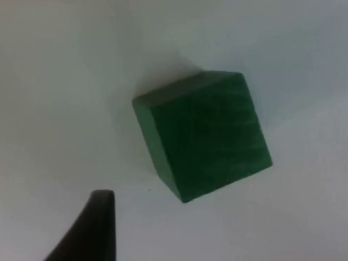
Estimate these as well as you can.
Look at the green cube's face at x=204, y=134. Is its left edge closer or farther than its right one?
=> Closer
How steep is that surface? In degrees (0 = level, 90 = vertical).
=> 3 degrees
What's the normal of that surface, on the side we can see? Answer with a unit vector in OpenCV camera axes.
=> (0.21, 0.11, -0.97)
